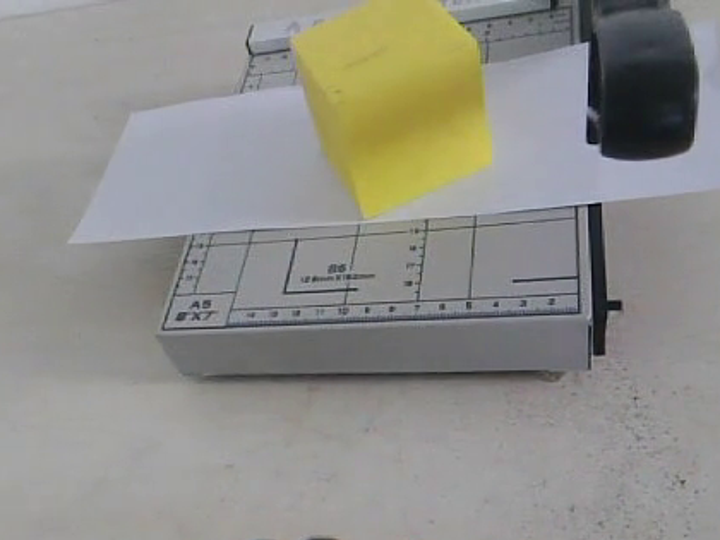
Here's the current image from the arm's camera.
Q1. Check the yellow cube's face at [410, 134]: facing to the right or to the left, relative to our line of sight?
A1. Right

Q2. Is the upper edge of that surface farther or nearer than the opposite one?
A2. Nearer

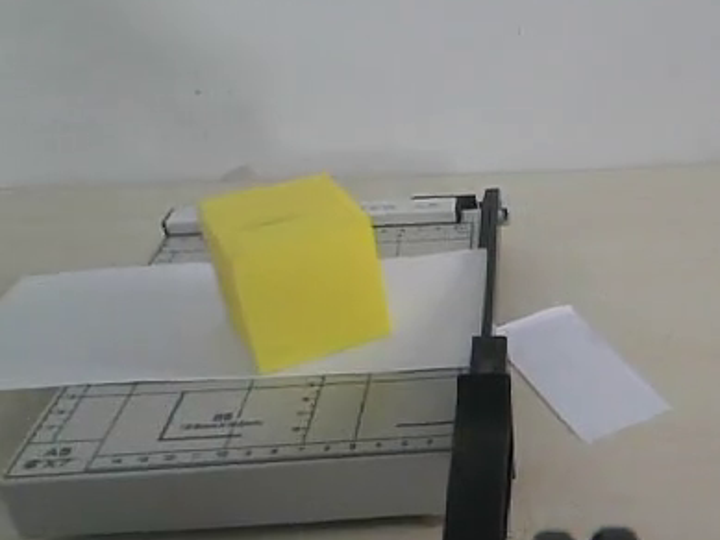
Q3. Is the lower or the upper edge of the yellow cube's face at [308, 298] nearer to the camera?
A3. Upper

